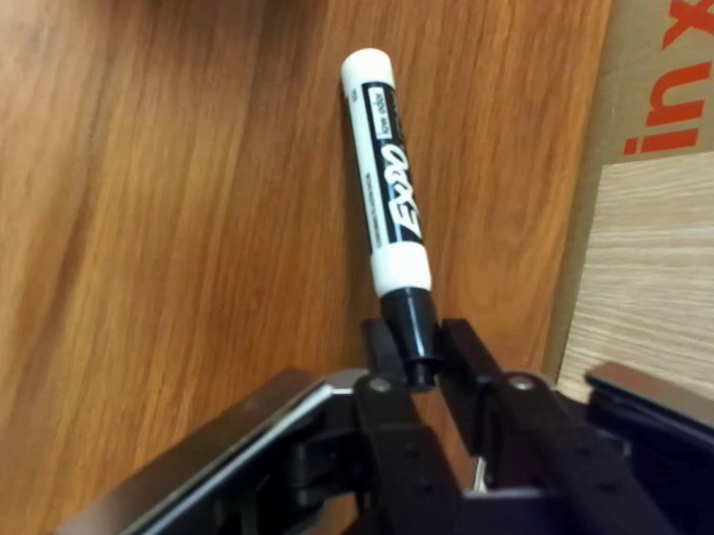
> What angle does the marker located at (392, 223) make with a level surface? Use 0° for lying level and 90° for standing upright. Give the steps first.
Ends: upper (363, 49); lower (420, 389)
Axis, lower to upper (right, down, forward): (-0.13, -0.92, 0.38)
Up: (0.36, 0.05, -0.93)
Result: 26 deg
